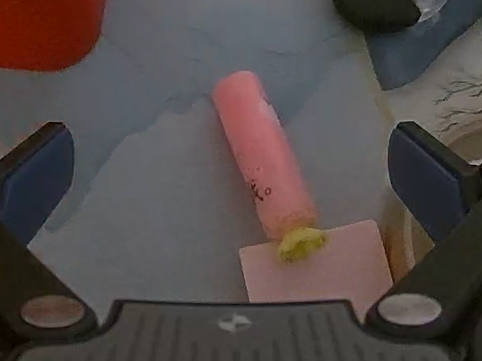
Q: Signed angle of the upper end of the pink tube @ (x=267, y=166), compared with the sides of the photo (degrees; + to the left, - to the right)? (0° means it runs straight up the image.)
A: 21
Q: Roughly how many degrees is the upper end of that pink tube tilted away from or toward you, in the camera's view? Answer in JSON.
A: {"direction": "away", "degrees": 23}
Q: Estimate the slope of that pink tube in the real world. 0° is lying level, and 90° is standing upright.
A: 8 deg.
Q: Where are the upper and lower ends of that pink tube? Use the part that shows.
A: (x=231, y=74) and (x=302, y=257)
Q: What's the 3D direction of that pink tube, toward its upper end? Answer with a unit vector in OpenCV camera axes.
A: x=-0.31, y=-0.88, z=0.37
